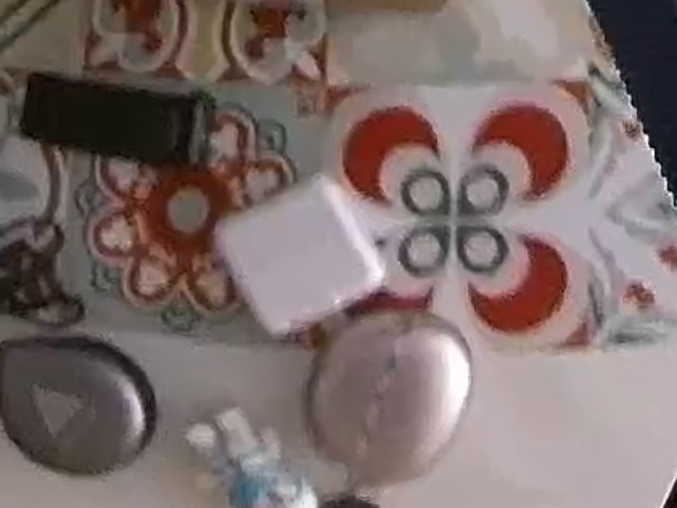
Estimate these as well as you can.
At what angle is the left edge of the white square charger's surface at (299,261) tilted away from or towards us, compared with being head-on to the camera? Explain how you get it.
Normal (right, down, forward): [-0.09, 0.03, -1.00]
Result: Away from us by 7 degrees
